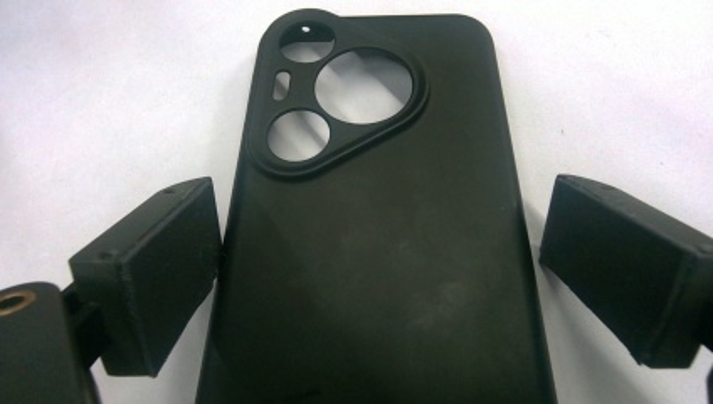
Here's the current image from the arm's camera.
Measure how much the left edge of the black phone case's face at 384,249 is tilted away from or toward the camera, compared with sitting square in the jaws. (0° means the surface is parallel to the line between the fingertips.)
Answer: Away from the camera by 2°
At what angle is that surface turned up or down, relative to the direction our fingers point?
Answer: Up by 43°
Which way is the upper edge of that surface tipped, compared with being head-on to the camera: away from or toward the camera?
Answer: Away from the camera
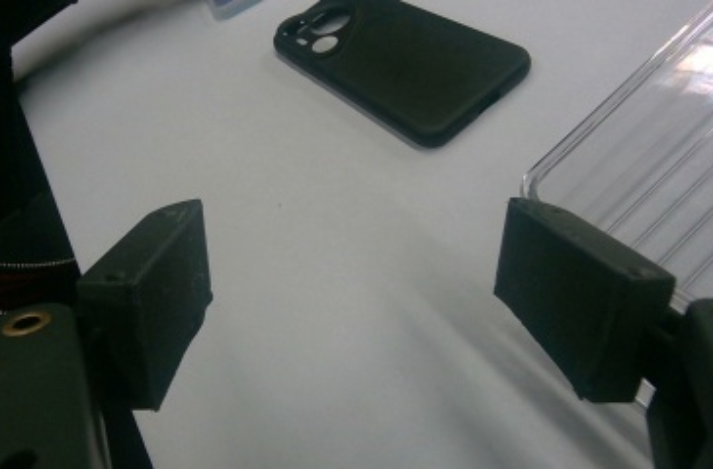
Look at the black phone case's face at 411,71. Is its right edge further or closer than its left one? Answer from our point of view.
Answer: Closer
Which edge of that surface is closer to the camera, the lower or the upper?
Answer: The lower edge
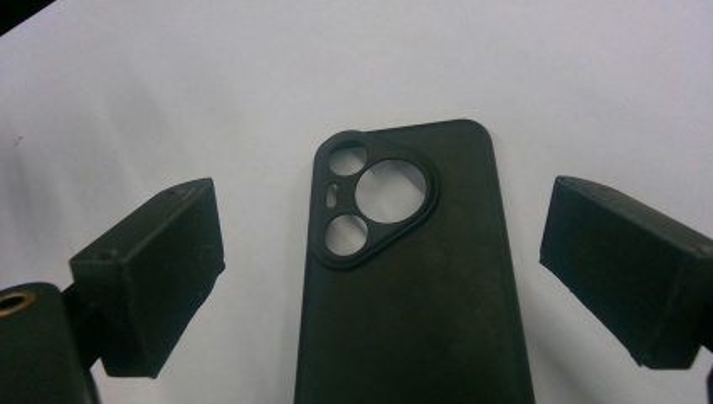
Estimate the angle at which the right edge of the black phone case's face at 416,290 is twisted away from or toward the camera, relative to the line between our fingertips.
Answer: Toward the camera by 14°
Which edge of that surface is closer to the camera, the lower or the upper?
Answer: The lower edge
